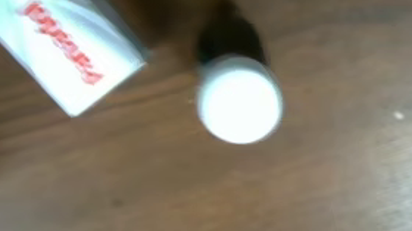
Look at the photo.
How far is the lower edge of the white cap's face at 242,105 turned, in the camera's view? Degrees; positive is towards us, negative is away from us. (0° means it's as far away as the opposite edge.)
-17

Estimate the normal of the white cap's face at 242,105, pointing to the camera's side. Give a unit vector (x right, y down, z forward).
[-0.02, 0.32, -0.95]

